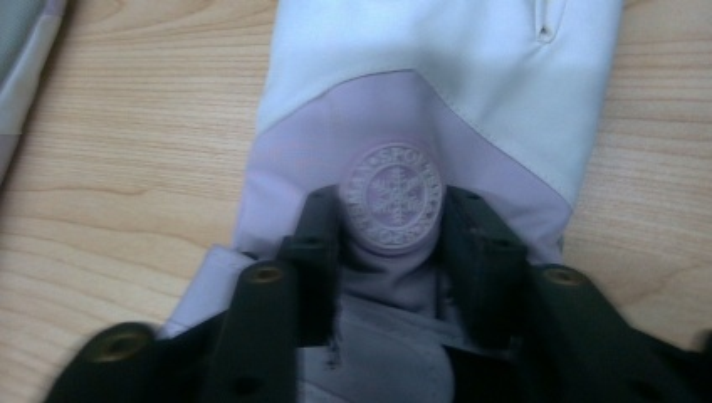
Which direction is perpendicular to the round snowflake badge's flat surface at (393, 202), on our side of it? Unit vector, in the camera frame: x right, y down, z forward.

[-0.01, -0.13, -0.99]

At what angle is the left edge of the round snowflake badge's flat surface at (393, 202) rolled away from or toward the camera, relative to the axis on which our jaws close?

1 degree away.

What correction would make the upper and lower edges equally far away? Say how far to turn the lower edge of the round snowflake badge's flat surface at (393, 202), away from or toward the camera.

Turn it 7 degrees away from the camera.

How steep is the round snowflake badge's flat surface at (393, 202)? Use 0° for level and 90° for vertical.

13 degrees.

